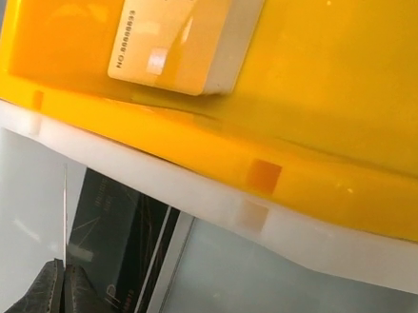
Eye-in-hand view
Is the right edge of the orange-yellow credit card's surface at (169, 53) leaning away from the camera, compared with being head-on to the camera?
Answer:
No.
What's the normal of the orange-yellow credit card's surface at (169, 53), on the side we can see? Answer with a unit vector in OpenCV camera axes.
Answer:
(-0.47, -0.05, -0.88)
